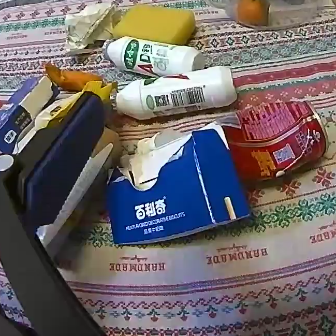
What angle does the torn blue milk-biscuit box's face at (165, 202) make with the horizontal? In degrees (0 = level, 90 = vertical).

32 degrees

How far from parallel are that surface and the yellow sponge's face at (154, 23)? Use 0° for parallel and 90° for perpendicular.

28 degrees

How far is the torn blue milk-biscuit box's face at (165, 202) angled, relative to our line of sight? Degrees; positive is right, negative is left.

-39

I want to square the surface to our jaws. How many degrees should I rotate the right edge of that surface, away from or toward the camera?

turn it 28 degrees away from the camera

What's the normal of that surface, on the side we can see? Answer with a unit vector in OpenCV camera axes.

(-0.61, -0.17, -0.77)

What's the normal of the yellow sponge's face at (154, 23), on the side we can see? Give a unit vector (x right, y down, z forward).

(-0.22, -0.44, -0.87)

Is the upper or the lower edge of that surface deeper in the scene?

the upper edge

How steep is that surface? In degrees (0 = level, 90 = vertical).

4 degrees

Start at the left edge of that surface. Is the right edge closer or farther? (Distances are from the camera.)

closer

